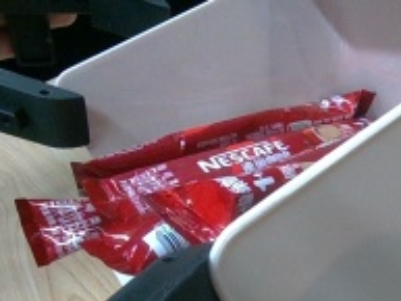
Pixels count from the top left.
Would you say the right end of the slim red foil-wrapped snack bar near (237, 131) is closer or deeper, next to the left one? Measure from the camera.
deeper

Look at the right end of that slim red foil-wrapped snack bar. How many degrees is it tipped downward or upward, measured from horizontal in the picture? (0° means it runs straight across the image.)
14 degrees upward

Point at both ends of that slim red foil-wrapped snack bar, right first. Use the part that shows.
(375, 97) and (84, 168)

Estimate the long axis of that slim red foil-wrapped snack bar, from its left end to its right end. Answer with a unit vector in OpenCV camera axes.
(0.94, -0.28, 0.18)

